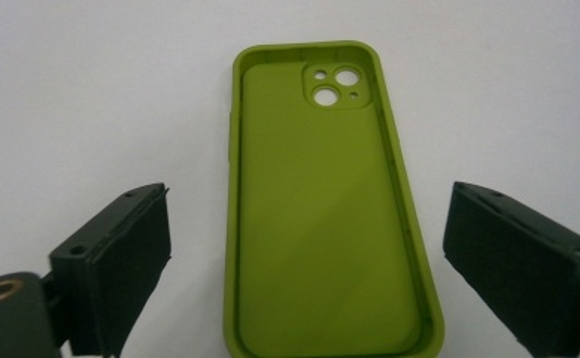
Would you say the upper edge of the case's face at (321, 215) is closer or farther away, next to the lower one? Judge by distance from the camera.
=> farther away
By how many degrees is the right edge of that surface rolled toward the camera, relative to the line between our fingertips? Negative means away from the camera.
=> 3
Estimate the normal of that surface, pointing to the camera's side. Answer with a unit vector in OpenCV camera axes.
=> x=0.00, y=-0.45, z=-0.89
